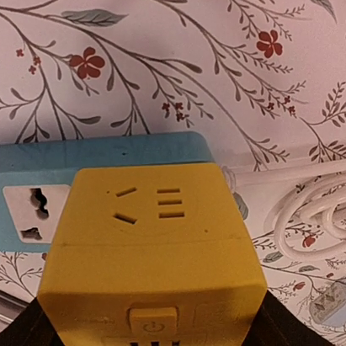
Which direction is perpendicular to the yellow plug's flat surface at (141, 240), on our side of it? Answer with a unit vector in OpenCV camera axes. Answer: [0.00, -0.83, -0.56]
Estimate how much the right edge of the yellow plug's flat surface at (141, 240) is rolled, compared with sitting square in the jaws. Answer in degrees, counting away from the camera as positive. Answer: -1
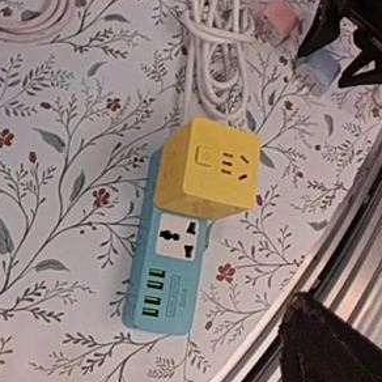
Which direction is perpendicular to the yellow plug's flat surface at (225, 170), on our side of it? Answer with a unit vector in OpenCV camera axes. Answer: [0.40, -0.20, -0.89]
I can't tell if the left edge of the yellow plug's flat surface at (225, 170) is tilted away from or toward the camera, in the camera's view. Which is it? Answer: toward
